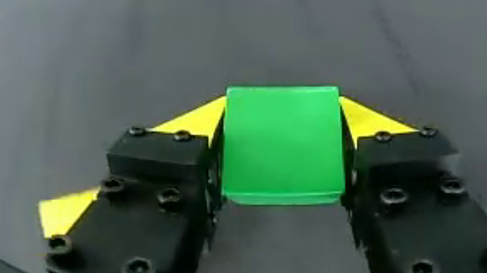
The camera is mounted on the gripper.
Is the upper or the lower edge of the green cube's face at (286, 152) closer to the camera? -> lower
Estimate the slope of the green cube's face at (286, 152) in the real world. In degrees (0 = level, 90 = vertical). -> 5 degrees
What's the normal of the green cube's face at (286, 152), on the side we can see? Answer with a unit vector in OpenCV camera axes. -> x=-0.14, y=-0.38, z=-0.92
